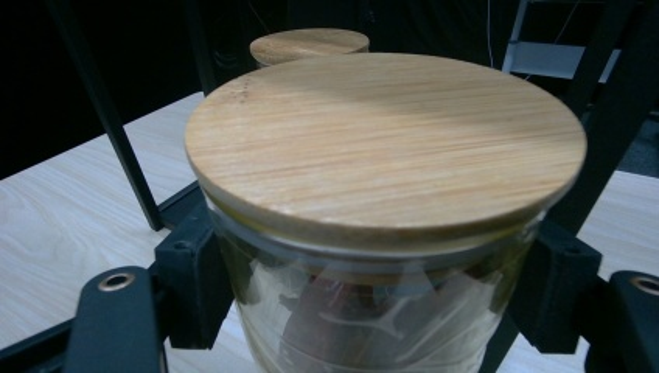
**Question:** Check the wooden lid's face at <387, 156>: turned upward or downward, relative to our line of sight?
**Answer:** Up

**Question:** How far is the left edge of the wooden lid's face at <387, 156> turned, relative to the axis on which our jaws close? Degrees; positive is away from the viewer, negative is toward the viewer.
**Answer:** 1

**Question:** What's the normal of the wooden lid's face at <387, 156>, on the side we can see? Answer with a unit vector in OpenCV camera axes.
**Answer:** x=-0.01, y=-0.76, z=-0.65

